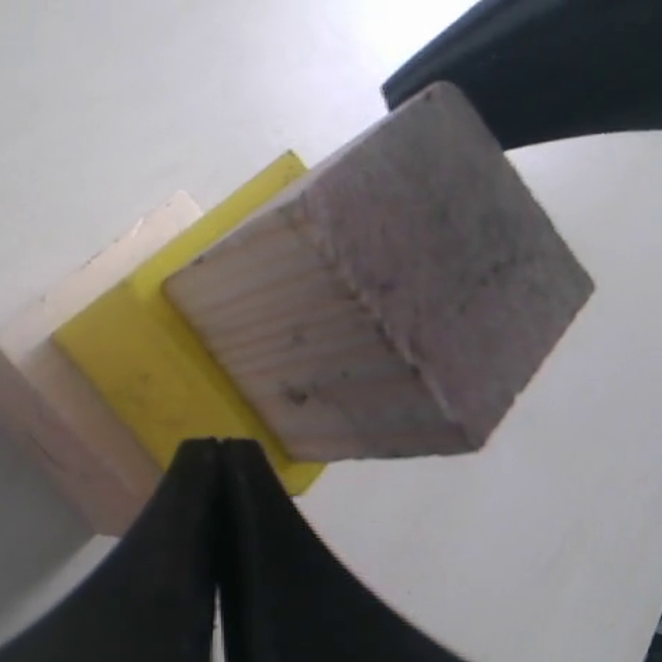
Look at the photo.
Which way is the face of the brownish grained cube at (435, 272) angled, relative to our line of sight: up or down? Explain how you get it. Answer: Normal (right, down, forward): x=0.55, y=-0.18, z=-0.81
Result: up
